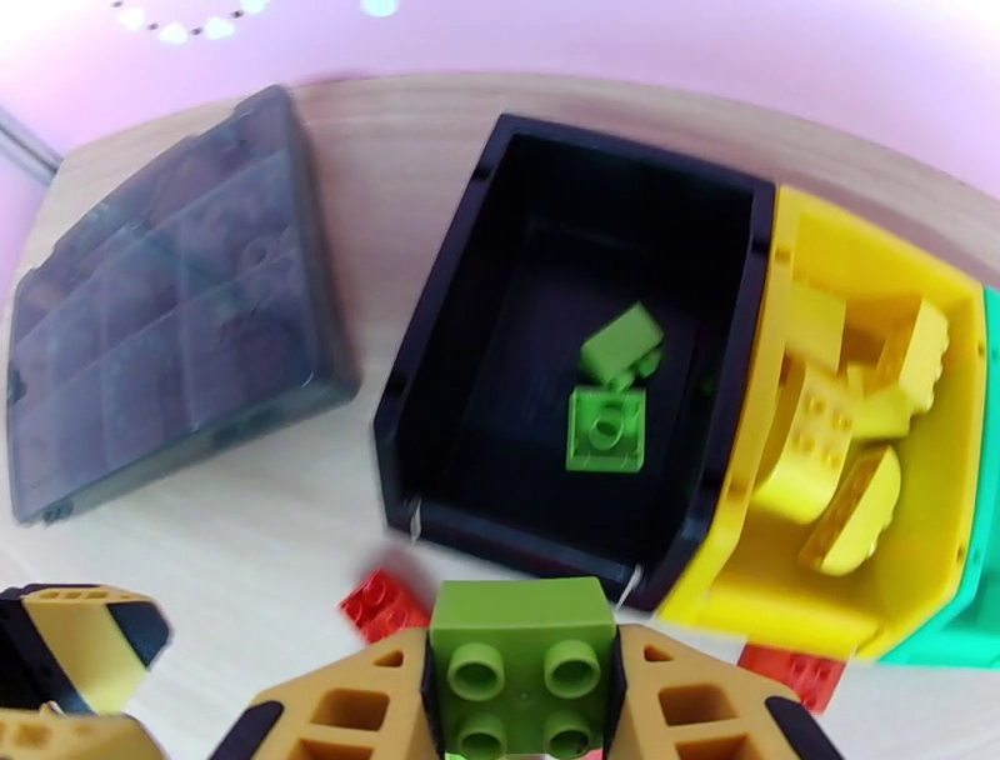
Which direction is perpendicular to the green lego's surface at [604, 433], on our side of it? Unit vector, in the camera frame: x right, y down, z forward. (-0.15, -0.06, -0.99)
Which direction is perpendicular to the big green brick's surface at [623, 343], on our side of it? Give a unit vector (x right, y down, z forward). (-0.10, -0.17, -0.98)
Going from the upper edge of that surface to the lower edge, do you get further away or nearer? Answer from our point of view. nearer
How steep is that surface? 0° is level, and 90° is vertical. 4 degrees
